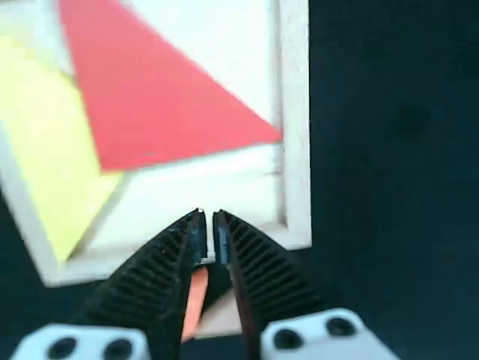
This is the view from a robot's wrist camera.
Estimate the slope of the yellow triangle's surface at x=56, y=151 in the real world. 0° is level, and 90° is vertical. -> 0 deg.
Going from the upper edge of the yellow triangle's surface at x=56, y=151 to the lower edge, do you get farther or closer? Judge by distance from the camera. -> Farther.
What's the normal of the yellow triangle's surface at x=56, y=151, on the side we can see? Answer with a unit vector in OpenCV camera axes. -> x=0.13, y=0.43, z=-0.89
